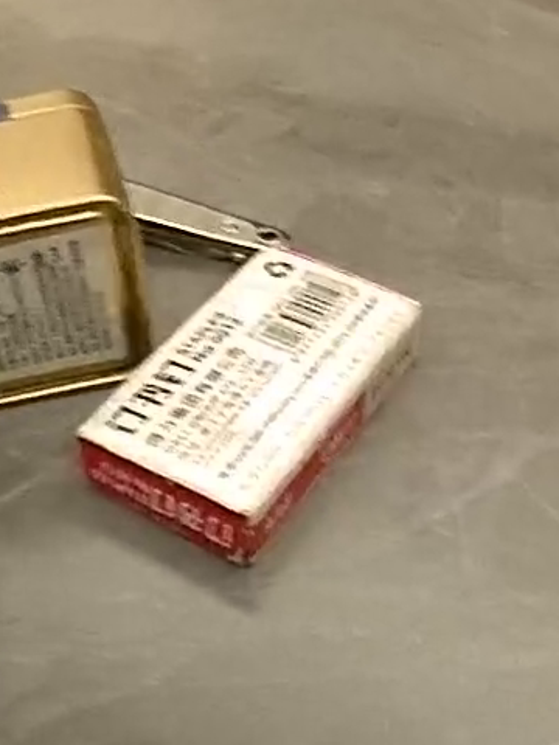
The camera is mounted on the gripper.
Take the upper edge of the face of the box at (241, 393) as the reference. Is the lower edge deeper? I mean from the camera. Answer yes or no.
No.

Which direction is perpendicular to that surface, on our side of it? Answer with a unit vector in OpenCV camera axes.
x=0.02, y=-0.72, z=-0.69

